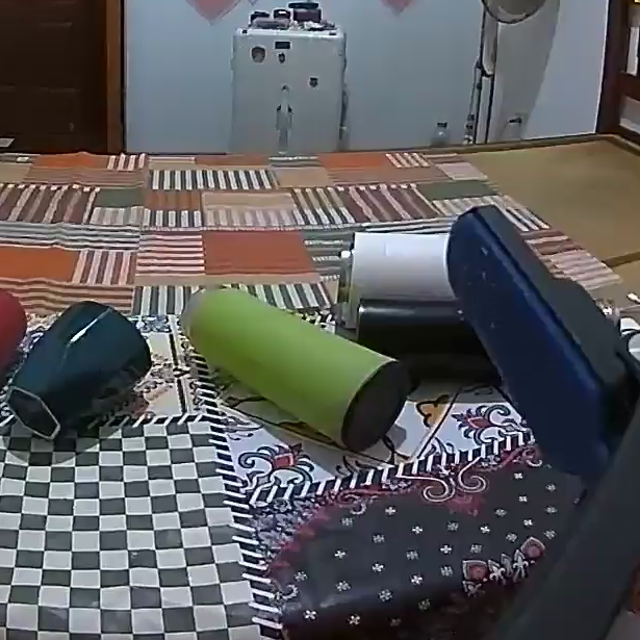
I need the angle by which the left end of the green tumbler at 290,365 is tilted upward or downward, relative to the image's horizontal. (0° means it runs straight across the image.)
upward by 30°

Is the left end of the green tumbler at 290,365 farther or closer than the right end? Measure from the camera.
farther

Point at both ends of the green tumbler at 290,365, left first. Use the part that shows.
189,303 and 394,421

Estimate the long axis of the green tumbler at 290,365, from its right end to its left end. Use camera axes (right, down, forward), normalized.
[-0.72, -0.38, 0.58]

